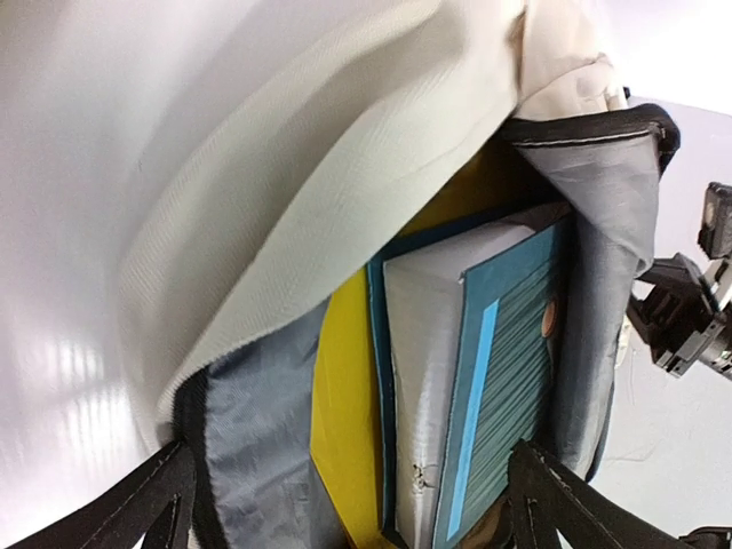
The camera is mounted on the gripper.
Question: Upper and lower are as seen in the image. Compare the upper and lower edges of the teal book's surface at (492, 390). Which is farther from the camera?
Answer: the lower edge

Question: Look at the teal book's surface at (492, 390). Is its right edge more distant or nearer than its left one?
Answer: more distant

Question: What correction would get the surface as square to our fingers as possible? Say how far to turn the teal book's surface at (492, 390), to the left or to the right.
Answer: turn it 38 deg to the left

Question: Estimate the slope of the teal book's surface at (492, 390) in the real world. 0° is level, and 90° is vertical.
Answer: 7 deg

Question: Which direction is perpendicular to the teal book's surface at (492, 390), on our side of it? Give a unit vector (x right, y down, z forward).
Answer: [0.63, 0.23, -0.75]

